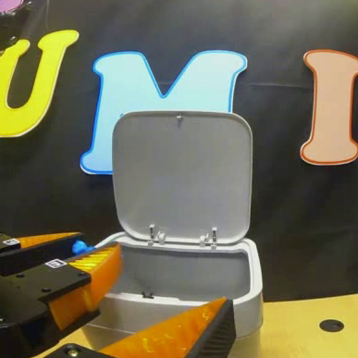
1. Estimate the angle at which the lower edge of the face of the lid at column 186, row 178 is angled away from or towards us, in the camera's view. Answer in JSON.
{"direction": "away", "degrees": 14}
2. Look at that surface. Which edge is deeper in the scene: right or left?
left
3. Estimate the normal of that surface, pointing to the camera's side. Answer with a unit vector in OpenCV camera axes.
[-0.20, 0.25, -0.95]
